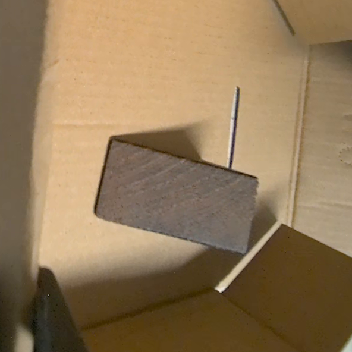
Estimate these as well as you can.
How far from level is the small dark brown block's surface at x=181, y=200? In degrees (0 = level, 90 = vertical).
22 degrees
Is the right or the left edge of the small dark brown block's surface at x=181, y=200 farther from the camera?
Right
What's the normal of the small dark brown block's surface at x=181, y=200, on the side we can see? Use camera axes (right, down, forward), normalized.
(0.54, 0.09, -0.84)
